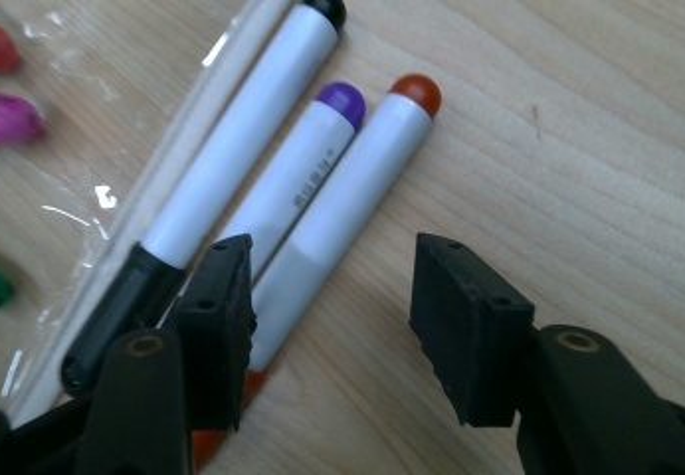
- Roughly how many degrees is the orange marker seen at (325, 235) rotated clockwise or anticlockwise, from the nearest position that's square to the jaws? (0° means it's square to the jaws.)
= 33° clockwise
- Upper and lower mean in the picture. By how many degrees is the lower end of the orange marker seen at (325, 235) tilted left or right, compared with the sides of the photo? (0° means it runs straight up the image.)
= 32° left
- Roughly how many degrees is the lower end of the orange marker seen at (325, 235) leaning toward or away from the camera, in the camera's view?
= 3° toward the camera
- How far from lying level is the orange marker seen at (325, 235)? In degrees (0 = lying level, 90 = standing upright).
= 0°
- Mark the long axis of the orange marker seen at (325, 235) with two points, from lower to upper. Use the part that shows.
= (229, 389) and (424, 76)
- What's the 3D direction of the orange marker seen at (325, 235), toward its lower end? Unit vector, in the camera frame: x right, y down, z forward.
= [-0.52, 0.85, -0.06]
